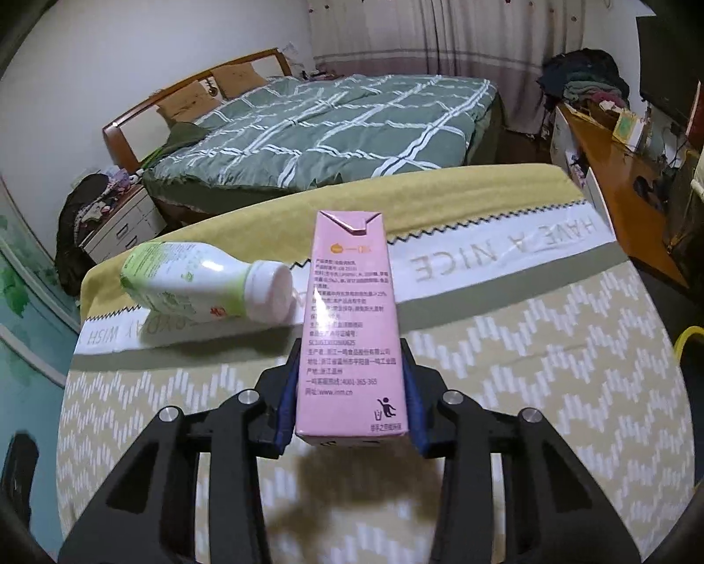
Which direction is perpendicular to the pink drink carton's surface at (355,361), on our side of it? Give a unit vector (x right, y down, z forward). (0.02, -0.68, -0.74)
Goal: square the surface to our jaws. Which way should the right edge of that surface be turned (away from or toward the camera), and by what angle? 0 degrees.
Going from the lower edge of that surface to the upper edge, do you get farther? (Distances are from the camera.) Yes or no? Yes.
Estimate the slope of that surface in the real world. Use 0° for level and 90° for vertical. 11 degrees.
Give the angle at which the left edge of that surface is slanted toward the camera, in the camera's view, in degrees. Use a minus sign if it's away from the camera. 2
